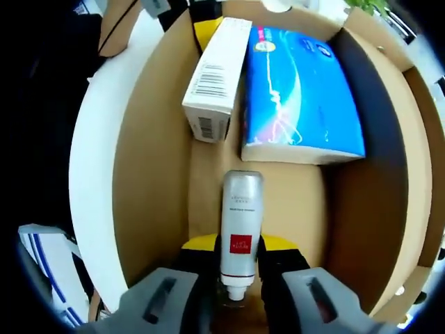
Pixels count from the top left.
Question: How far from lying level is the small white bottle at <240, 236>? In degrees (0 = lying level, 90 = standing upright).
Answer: 1°.

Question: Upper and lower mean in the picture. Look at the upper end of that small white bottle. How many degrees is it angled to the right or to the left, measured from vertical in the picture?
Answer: 5° to the right.

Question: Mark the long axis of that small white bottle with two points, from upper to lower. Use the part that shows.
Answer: <245, 171> and <233, 300>

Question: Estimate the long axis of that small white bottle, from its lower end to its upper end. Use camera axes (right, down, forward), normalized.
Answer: [0.08, -0.99, 0.12]

